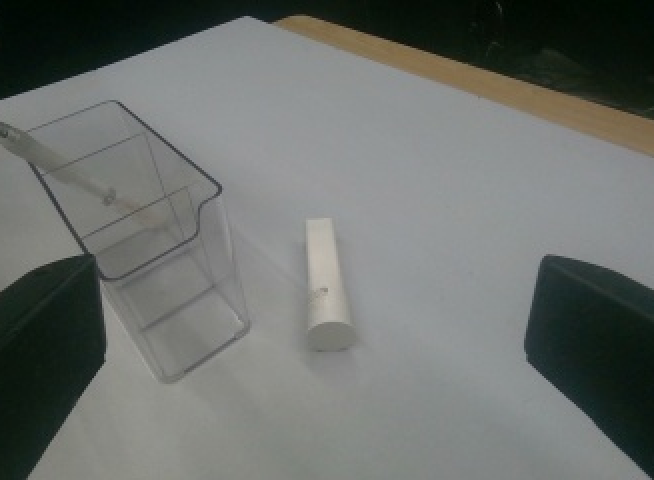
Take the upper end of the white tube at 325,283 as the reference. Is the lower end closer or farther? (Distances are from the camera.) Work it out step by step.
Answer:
Ends: lower 334,349; upper 316,219
Axis, upper to lower (right, down, forward): x=0.11, y=0.67, z=-0.73
Result: Closer.
